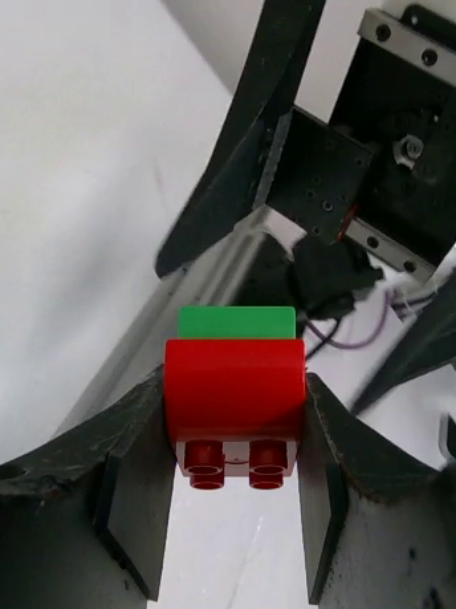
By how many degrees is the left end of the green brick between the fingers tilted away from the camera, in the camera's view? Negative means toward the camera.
0
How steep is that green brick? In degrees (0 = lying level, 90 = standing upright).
45 deg
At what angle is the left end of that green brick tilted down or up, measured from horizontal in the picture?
0 deg
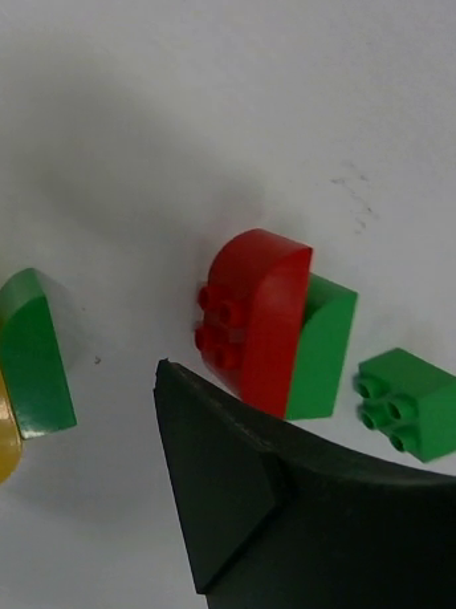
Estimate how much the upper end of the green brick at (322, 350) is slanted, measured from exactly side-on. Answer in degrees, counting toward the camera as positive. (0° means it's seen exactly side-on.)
17
